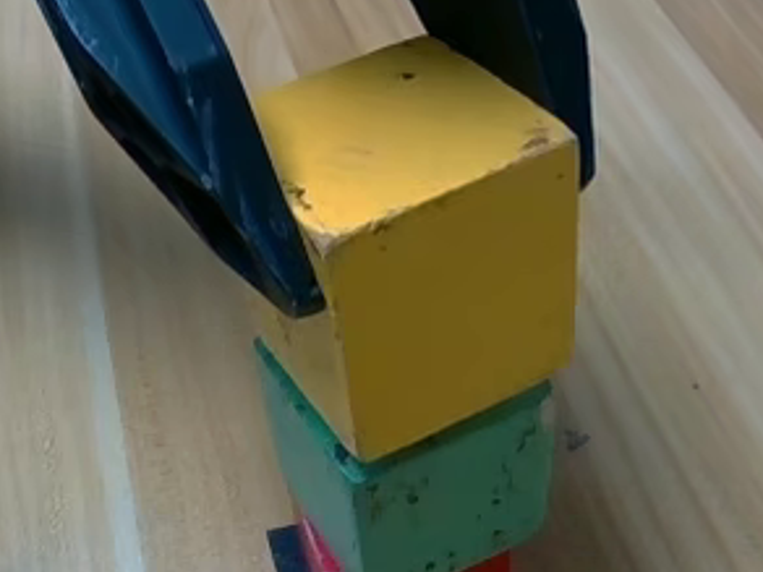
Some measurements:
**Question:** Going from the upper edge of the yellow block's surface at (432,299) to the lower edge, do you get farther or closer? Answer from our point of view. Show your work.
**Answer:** Normal (right, down, forward): [0.43, 0.36, -0.82]
Result: Farther

